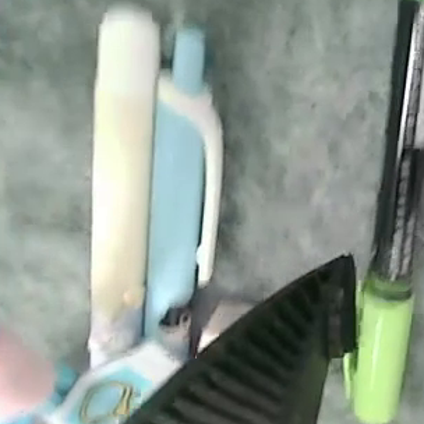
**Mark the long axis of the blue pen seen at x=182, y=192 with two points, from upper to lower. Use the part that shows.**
x=195, y=28 and x=168, y=359

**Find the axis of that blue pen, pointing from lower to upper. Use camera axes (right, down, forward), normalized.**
[0.08, -0.89, -0.46]

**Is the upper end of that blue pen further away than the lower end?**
no

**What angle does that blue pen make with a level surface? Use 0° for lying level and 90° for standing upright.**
3°

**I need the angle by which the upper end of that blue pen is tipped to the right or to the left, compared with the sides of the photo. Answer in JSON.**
{"direction": "right", "degrees": 5}

